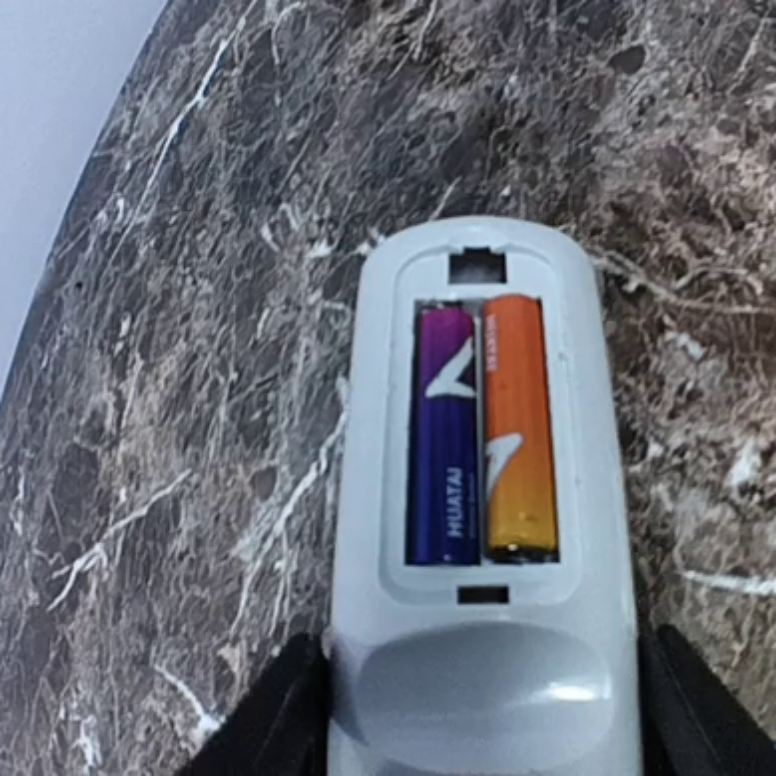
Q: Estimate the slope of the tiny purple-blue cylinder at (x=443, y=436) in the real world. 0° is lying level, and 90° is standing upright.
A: 12°
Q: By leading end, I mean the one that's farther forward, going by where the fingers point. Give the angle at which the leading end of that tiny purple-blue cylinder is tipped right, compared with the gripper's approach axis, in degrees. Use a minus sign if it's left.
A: 1
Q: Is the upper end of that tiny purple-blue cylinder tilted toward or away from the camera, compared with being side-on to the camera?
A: Away from the camera
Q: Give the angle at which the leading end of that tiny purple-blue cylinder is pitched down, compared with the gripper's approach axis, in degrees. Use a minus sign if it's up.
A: -31
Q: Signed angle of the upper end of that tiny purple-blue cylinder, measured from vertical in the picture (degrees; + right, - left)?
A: 2
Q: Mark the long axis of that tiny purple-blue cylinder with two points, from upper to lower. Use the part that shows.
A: (x=448, y=308) and (x=440, y=564)
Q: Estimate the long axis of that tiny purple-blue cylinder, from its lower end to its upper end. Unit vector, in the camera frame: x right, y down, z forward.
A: (0.07, -0.88, 0.47)
